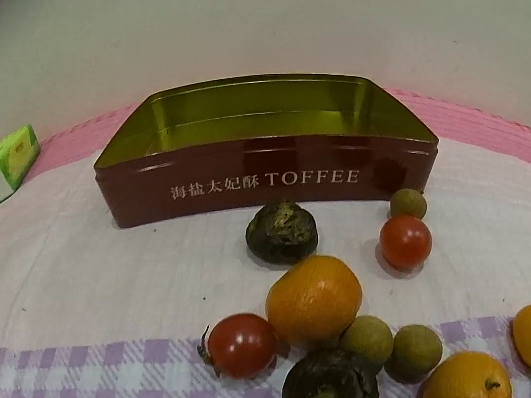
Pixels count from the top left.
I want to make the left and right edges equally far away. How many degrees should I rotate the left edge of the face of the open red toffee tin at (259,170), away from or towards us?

Turn it 3° away from us

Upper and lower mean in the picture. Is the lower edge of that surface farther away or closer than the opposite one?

Farther away

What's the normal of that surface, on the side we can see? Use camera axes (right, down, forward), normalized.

x=0.07, y=0.57, z=-0.82

